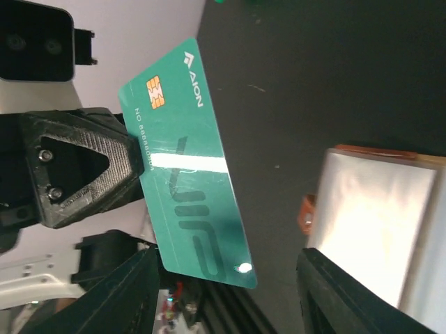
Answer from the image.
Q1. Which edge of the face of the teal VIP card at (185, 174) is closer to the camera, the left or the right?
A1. right

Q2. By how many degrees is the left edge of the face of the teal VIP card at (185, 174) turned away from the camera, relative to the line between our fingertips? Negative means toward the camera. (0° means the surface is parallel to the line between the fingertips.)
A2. 39

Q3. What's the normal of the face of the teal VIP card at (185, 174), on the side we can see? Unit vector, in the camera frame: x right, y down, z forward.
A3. [-0.63, 0.20, -0.75]

